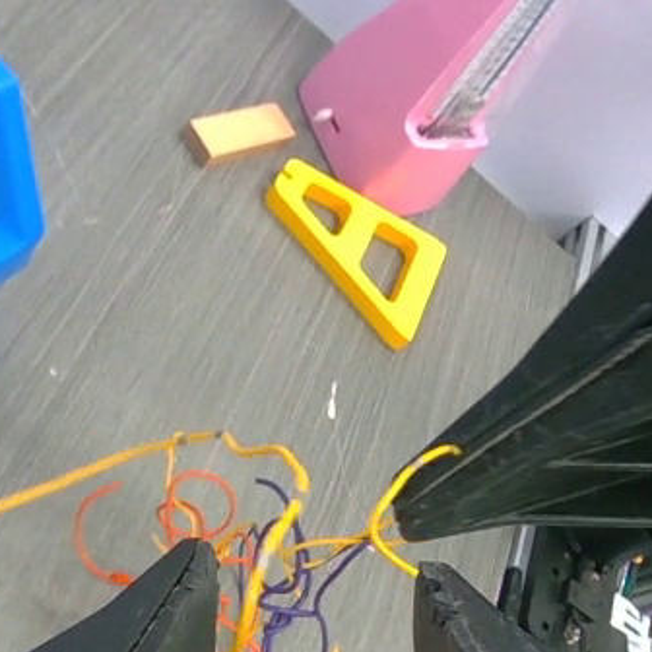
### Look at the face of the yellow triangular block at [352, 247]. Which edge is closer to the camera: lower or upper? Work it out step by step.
Normal (right, down, forward): [0.54, -0.46, -0.71]
Result: the lower edge

